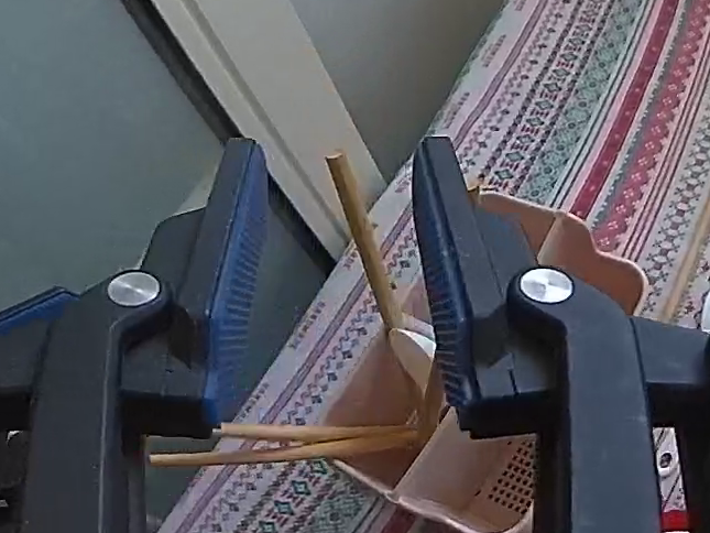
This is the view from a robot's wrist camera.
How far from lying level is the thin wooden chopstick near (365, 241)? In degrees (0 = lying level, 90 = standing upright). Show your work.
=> Ends: lower (396, 328); upper (335, 153)
Axis, upper to lower (right, down, forward): x=0.28, y=0.79, z=0.55
Up: x=-0.33, y=-0.45, z=-0.83
Result: 65°
